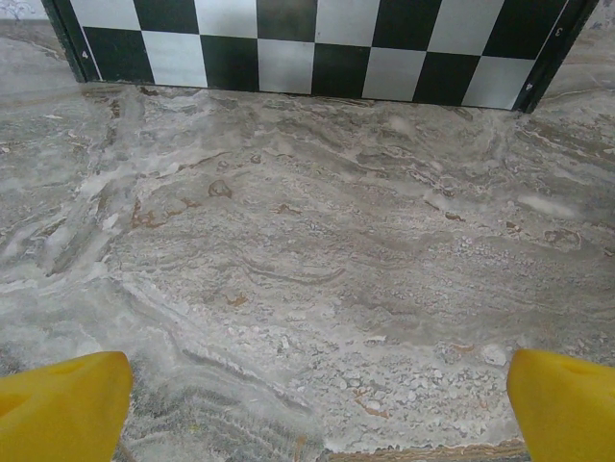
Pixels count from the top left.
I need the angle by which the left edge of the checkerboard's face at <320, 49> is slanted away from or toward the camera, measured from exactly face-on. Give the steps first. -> Normal (right, down, forward): [-0.02, 0.78, -0.63]
Result: 0°.
